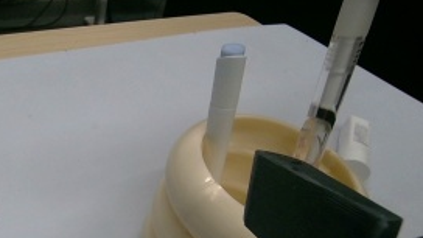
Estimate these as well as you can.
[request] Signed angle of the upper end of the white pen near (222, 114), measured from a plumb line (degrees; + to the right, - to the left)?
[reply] -14
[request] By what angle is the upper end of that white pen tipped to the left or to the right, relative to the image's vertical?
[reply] 9° right
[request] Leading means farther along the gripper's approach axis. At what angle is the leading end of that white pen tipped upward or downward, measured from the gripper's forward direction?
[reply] 69° down
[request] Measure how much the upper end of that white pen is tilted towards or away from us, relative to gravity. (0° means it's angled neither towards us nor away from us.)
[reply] 2° away
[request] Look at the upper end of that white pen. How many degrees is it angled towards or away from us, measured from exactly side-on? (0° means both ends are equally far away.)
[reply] 31° towards
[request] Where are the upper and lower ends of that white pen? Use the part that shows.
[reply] (234, 44) and (211, 180)
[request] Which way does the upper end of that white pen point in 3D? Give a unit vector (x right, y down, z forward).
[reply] [0.10, -0.85, -0.51]
